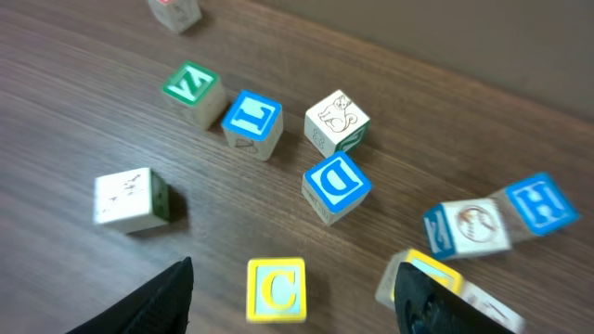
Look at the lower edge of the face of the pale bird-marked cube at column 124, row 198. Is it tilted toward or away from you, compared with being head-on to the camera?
toward

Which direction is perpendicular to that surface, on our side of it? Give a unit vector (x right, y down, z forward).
x=0.02, y=-0.36, z=-0.93

